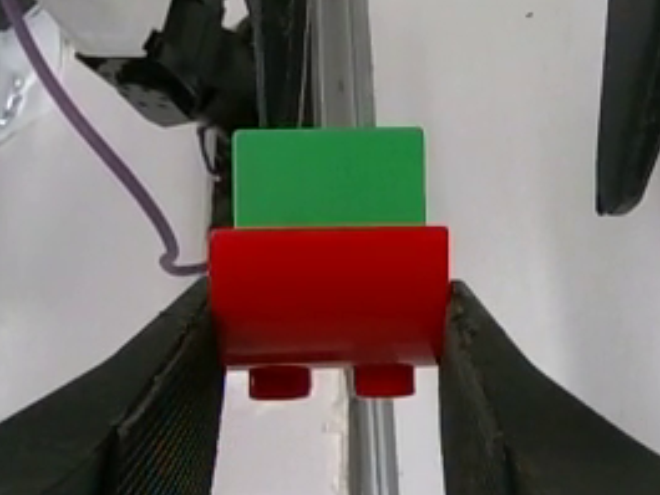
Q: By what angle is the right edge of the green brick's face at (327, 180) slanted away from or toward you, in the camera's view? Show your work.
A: Normal (right, down, forward): (0.02, -0.13, -0.99)
Result: 1 deg away from me
